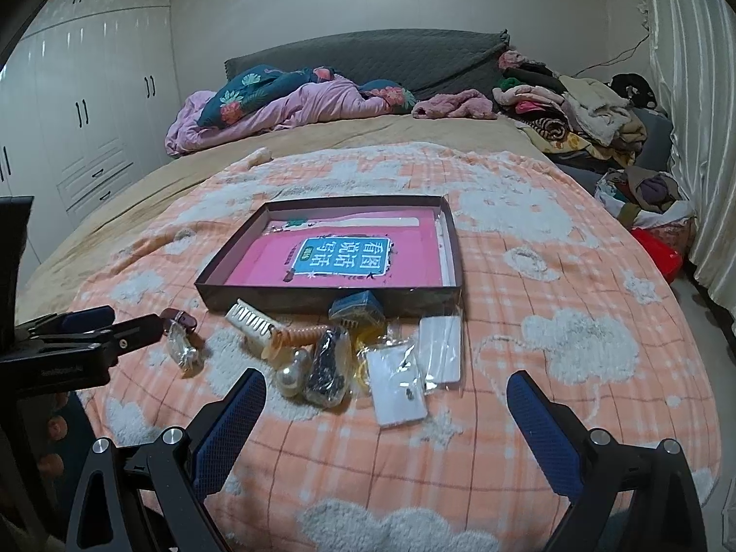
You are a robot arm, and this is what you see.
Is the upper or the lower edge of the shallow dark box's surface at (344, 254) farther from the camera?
The upper edge.
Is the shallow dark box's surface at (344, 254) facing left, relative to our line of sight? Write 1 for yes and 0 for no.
1
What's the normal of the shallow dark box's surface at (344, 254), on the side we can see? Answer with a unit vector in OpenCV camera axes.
(-0.08, -0.78, -0.61)
